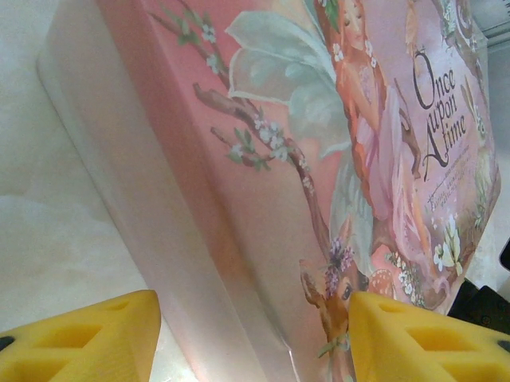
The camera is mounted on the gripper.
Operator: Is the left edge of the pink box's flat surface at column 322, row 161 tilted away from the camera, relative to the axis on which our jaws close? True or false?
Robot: False.
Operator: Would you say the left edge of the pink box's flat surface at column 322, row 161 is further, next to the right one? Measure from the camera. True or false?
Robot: False.
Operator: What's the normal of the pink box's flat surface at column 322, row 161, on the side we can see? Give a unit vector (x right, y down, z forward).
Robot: (0.66, -0.05, -0.75)
